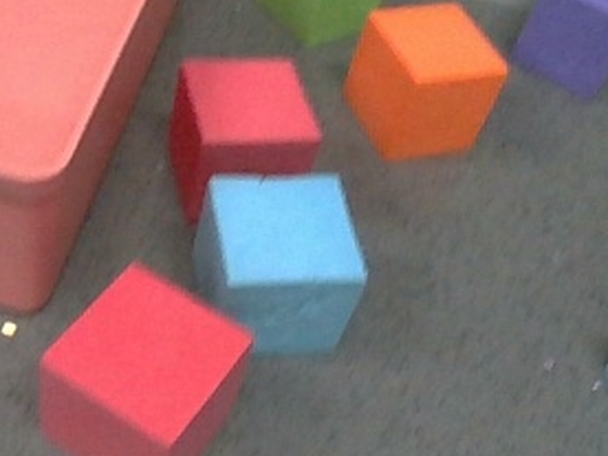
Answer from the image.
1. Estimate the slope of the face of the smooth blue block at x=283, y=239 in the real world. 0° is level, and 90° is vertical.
2 degrees.
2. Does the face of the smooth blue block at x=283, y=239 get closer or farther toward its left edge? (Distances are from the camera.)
Closer.
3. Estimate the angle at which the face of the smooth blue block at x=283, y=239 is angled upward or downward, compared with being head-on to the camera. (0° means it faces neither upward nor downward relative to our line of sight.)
41 degrees up.
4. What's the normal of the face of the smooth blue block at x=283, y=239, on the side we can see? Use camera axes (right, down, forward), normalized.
x=0.21, y=-0.66, z=-0.72
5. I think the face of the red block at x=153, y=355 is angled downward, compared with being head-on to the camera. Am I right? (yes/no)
No.
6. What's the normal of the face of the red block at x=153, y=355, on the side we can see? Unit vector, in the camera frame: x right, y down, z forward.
x=0.22, y=-0.64, z=-0.74
